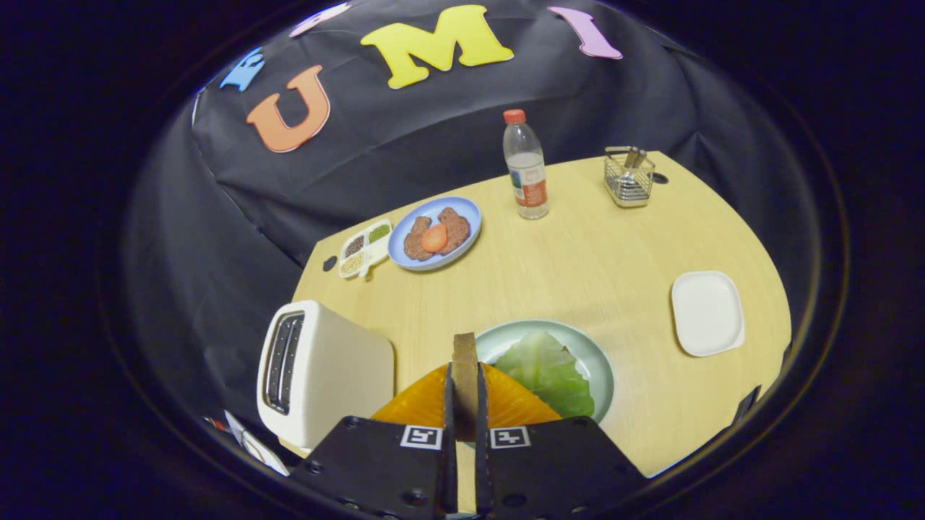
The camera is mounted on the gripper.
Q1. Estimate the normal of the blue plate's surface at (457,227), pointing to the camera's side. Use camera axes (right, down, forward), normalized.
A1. x=-0.31, y=-0.59, z=-0.75

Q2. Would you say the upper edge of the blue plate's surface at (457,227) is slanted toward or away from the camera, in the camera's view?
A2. away from the camera

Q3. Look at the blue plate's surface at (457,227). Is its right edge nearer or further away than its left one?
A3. nearer

